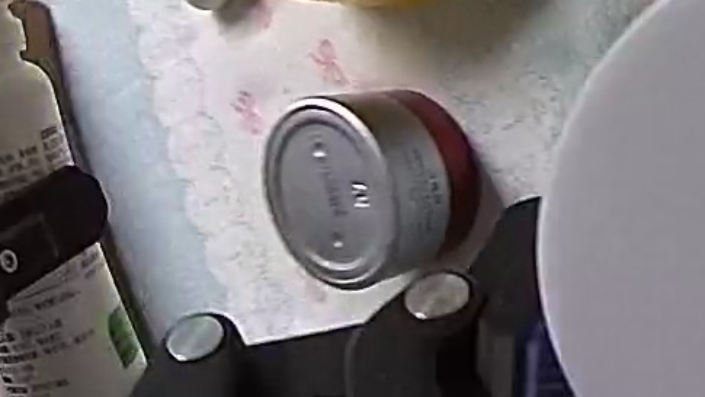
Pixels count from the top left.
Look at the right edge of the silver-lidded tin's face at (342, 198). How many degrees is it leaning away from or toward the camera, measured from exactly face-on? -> Toward by 42 degrees.
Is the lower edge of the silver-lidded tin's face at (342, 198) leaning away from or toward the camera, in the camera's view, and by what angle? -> Away by 14 degrees.
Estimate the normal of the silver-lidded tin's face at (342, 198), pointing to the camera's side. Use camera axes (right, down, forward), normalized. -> (-0.64, 0.18, -0.74)
